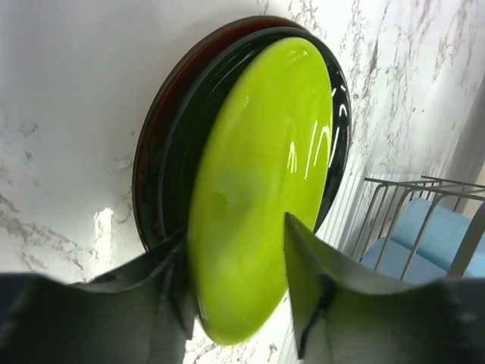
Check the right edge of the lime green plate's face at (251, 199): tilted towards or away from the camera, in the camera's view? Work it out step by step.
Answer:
Normal (right, down, forward): [0.79, 0.20, -0.58]
Result: Away from the camera.
